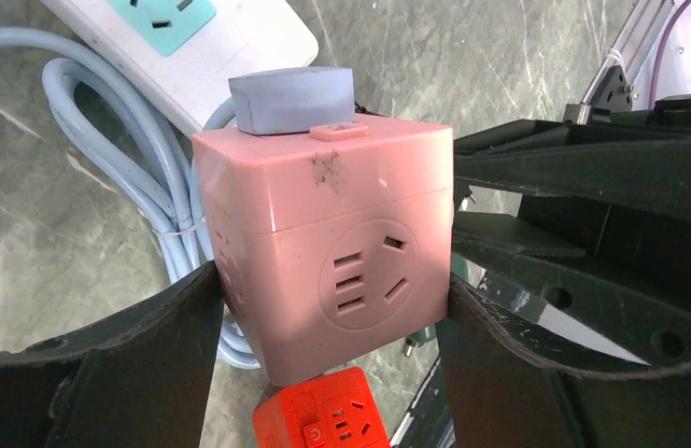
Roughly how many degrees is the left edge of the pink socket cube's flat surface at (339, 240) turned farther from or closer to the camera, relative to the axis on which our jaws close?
28 degrees closer

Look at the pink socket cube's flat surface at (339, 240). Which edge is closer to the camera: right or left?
left

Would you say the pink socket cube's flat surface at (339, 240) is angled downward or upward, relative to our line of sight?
down

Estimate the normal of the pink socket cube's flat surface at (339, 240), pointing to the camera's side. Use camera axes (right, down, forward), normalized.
x=0.45, y=0.29, z=-0.85

